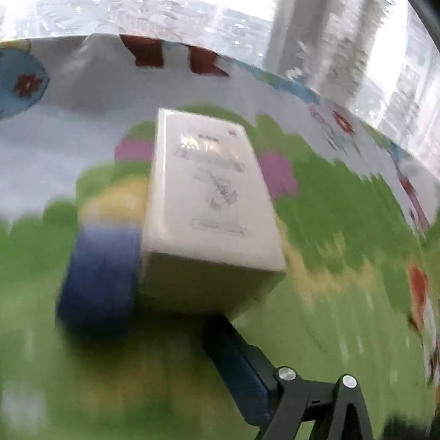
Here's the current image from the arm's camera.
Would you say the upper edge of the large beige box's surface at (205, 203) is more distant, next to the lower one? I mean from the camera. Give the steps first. Normal (right, down, forward): [0.33, -0.63, -0.70]
Result: Yes.
